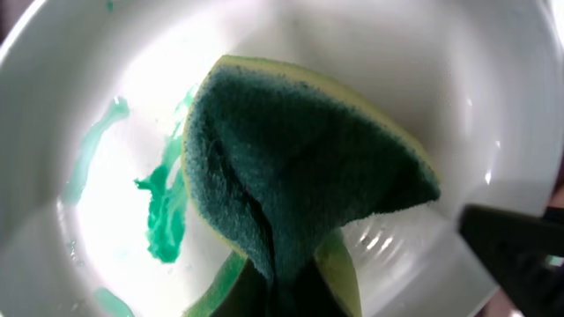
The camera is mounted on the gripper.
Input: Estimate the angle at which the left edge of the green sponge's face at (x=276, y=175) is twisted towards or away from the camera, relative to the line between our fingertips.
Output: 3 deg towards
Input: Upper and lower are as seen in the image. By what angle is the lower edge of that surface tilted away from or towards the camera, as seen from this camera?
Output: 5 deg away
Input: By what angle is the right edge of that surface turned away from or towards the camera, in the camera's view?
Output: 1 deg away
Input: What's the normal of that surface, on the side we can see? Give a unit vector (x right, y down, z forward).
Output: x=0.04, y=0.02, z=-1.00
